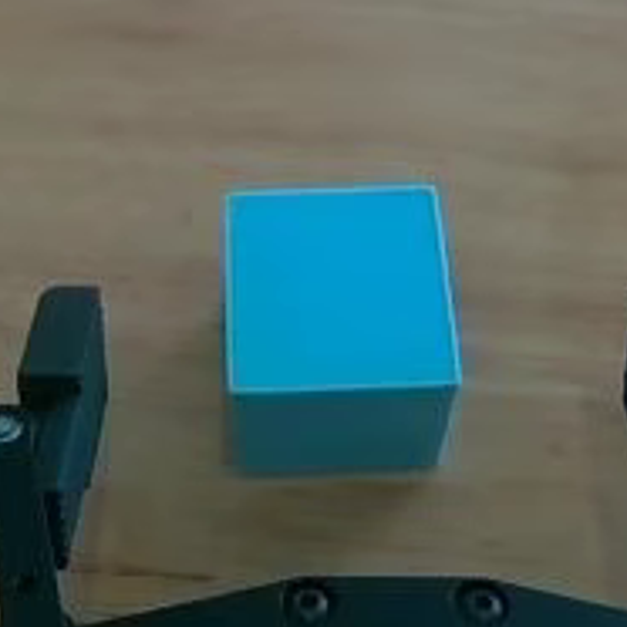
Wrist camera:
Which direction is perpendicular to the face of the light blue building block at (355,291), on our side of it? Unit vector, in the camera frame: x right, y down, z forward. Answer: x=0.01, y=-0.44, z=-0.90
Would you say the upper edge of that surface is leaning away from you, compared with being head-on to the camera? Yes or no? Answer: yes
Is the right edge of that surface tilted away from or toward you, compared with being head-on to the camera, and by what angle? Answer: 2° away
